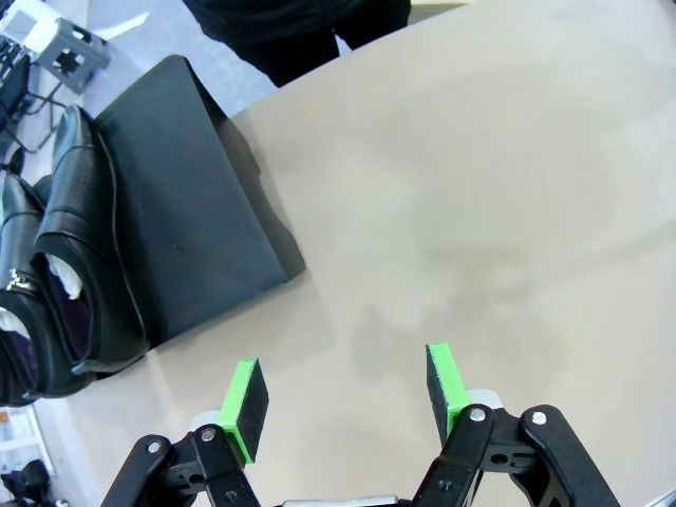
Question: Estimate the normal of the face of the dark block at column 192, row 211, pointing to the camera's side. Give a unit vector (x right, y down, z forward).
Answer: (-0.17, 0.12, -0.98)

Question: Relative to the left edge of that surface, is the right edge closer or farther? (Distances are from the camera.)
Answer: closer

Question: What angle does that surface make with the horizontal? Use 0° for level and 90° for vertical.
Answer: 15°

